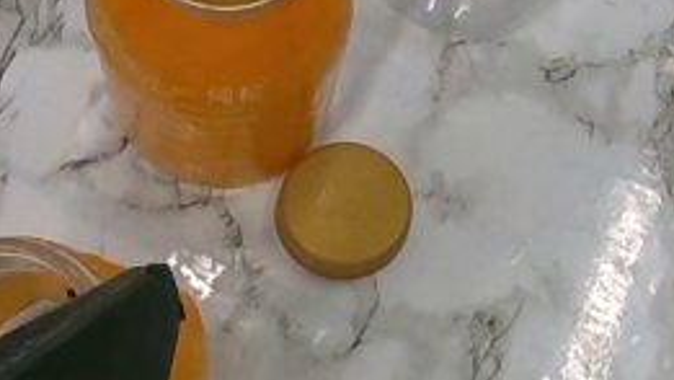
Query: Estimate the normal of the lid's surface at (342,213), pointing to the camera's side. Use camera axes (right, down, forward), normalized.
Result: (0.11, -0.28, -0.95)
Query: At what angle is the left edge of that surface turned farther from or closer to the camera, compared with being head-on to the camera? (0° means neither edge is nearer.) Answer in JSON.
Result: {"direction": "closer", "degrees": 7}
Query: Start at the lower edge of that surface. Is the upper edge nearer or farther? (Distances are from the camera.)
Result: farther
